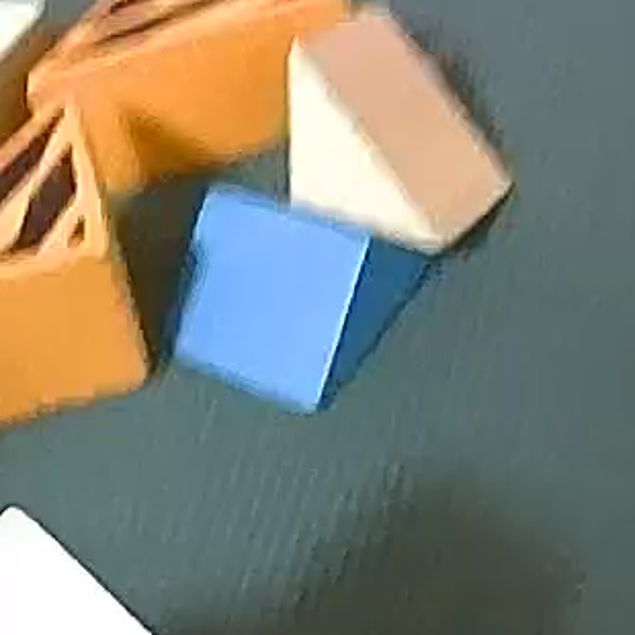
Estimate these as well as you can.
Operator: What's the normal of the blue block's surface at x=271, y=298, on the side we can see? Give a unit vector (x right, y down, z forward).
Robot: x=-0.39, y=-0.06, z=-0.92
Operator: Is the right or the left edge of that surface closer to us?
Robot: Right.
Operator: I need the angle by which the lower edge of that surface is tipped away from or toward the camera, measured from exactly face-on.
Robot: Toward by 5 degrees.
